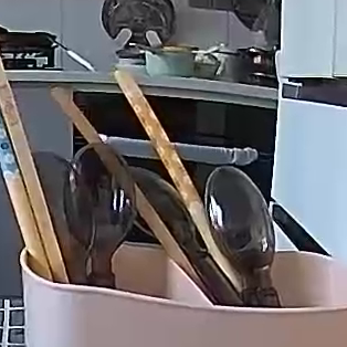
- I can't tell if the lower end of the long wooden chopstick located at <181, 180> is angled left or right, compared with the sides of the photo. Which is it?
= Right.
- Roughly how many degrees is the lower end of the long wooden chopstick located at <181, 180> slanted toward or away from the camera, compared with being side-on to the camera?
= 13 deg toward.
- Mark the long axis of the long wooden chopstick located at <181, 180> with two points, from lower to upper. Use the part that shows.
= <236, 295> and <119, 68>
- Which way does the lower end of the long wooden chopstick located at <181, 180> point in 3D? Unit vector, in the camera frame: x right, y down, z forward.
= x=0.43, y=0.87, z=-0.23
